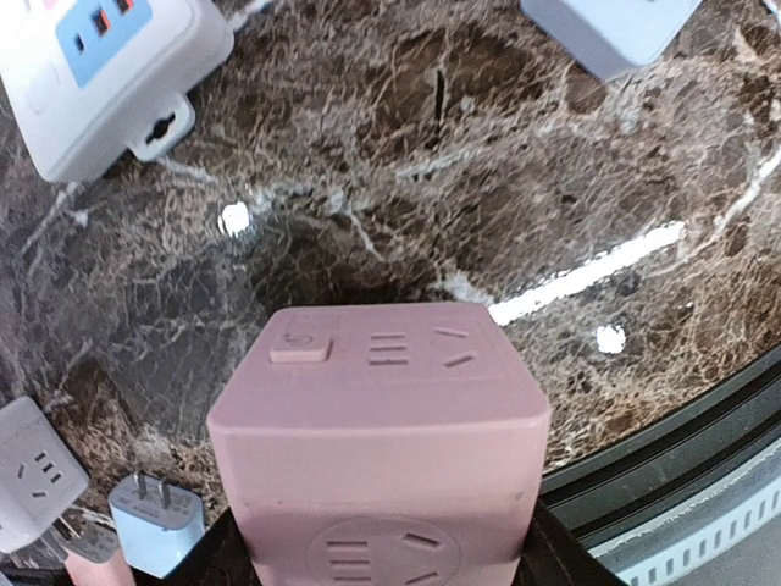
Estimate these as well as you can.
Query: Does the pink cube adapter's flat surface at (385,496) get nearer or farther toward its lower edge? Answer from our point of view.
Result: Farther.
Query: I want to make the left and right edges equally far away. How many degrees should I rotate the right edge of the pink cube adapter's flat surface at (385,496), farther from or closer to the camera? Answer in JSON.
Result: {"turn": "closer", "degrees": 1}
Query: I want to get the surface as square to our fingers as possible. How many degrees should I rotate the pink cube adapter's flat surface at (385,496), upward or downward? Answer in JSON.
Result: {"turn": "down", "degrees": 9}
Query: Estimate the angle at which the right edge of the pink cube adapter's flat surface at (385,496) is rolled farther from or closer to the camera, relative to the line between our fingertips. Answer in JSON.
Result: {"direction": "none", "degrees": 0}
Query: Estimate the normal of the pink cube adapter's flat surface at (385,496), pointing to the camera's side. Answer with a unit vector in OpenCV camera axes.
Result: (0.02, 0.25, -0.97)
